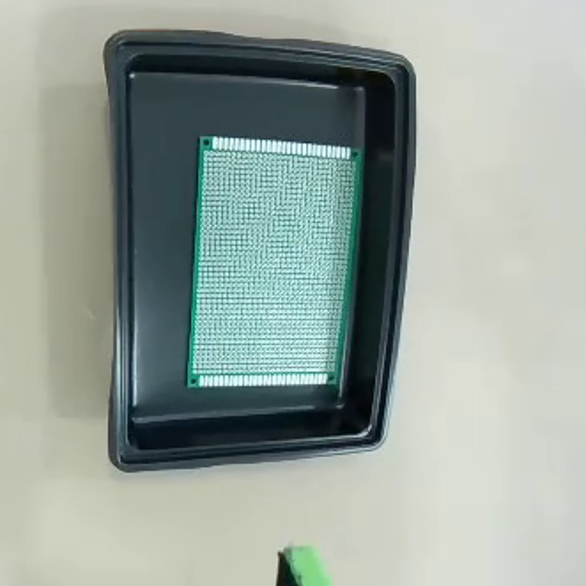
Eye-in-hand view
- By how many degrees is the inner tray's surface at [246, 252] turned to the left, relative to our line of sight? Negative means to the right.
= -18
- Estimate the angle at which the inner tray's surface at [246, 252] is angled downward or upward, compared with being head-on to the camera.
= 11° down.
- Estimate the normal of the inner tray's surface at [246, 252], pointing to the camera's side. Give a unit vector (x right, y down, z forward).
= (0.36, 0.24, -0.90)
